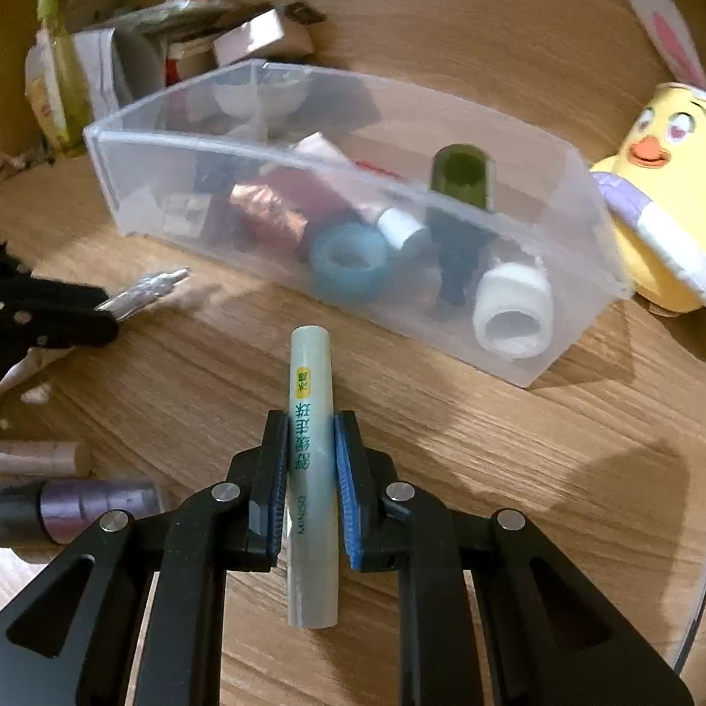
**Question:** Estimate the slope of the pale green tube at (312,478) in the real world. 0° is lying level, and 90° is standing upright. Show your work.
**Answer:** Ends: upper (313,325); lower (311,627)
Axis, lower to upper (right, down, forward): [-0.06, -0.88, 0.48]
Up: [0.12, -0.56, -0.82]
Result: 5°

